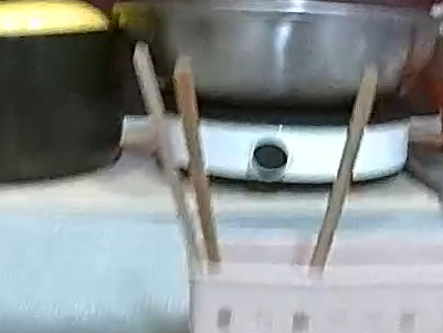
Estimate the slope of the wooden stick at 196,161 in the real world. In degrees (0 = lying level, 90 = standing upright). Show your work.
Ends: upper 179,57; lower 213,266
Axis, lower to upper (right, down, forward): [-0.13, -0.89, -0.44]
Up: [0.02, -0.98, -0.19]
Result: 73 degrees
